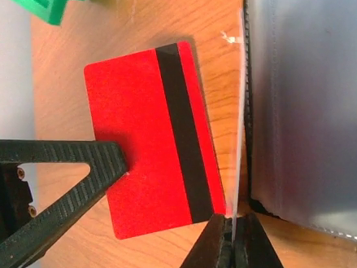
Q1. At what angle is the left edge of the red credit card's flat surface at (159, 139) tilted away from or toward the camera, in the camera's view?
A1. 12 deg away

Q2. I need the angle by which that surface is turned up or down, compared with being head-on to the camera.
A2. 3 deg up

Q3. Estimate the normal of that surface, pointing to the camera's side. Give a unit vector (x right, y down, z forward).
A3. x=-0.16, y=-0.07, z=-0.98

